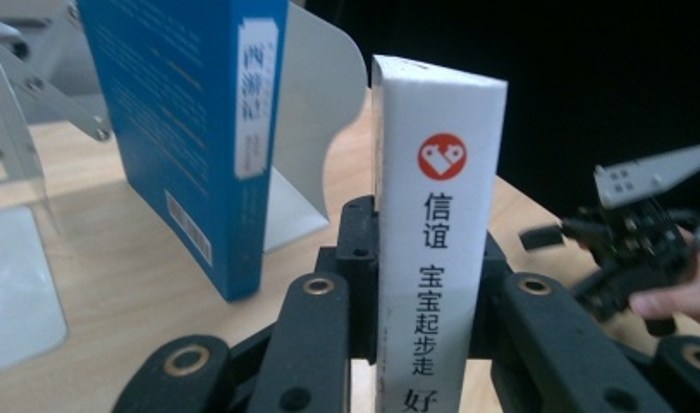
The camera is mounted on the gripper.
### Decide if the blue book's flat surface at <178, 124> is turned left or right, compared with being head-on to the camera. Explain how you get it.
Normal (right, down, forward): [-0.67, 0.38, -0.63]
Result: Left

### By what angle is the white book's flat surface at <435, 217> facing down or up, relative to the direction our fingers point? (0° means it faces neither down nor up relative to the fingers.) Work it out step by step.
Normal (right, down, forward): [-0.06, 0.36, -0.93]
Fingers: [0.04, -0.30, 0.95]
Result: Down by 3 degrees

